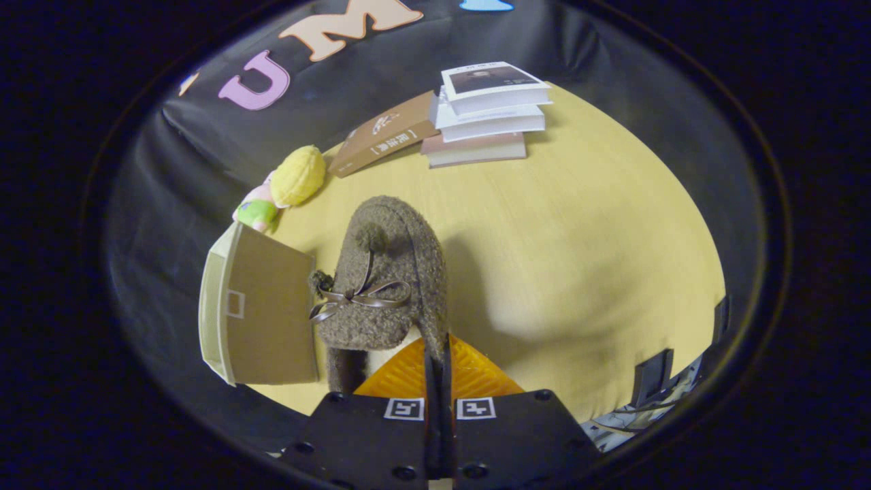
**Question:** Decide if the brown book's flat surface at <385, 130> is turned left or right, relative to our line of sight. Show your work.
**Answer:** Normal (right, down, forward): x=-0.50, y=-0.36, z=-0.79
Result: Left.

